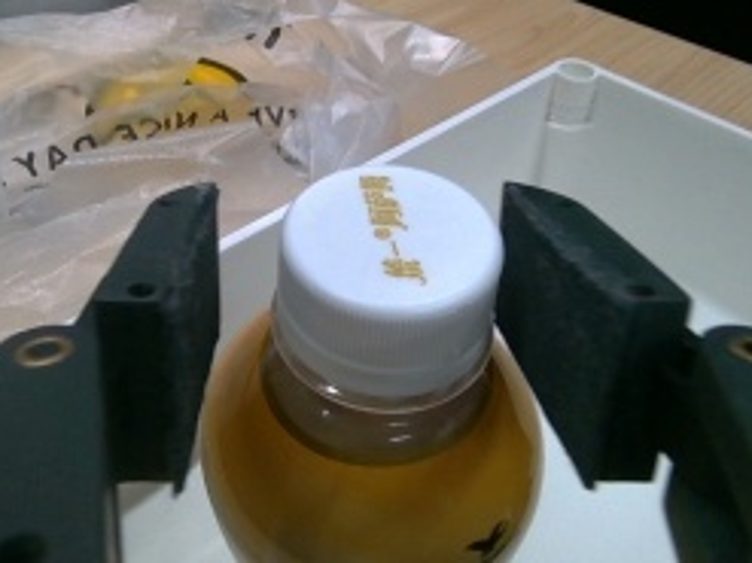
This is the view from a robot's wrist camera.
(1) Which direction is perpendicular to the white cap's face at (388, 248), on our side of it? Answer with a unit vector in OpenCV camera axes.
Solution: (0.11, -0.67, -0.73)
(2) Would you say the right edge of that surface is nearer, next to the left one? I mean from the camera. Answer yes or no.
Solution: No
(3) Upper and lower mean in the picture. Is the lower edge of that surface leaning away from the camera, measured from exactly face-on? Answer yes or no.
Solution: No
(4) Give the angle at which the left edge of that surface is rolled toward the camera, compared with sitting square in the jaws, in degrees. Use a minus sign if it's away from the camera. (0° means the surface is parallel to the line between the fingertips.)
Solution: 1
